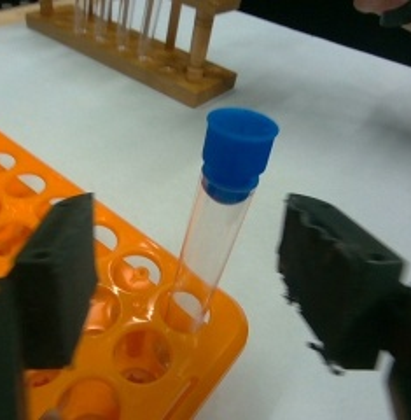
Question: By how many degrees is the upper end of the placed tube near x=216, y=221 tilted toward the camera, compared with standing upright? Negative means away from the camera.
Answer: -4

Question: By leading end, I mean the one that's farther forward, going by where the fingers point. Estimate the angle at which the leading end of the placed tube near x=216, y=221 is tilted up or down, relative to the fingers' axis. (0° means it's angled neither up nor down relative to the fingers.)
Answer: 67 deg down.

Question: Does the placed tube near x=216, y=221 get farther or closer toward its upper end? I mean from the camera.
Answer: Closer.

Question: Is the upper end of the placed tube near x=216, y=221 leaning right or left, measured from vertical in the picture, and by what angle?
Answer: 18 deg right.

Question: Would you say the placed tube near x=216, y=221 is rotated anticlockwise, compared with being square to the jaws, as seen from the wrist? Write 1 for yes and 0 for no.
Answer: 0

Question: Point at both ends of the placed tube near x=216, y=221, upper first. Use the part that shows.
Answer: x=251, y=110 and x=180, y=330

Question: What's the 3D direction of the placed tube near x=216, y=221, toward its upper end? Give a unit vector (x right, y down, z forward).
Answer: [0.22, -0.75, -0.62]

